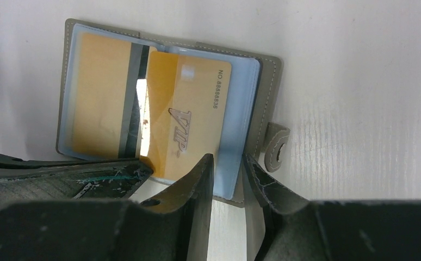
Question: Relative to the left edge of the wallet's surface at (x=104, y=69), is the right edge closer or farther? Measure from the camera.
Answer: Closer

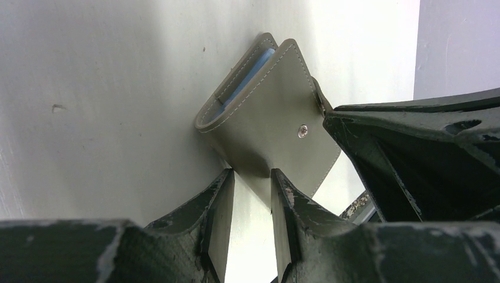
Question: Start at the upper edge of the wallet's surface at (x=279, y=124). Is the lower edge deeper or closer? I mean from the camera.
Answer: Deeper

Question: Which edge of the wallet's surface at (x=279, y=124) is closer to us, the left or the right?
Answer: Left

